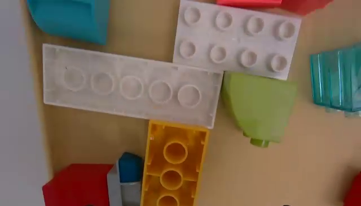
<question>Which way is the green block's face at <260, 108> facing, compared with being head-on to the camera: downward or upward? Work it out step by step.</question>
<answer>Normal (right, down, forward): [-0.09, 0.13, -0.99]
Result: Down</answer>
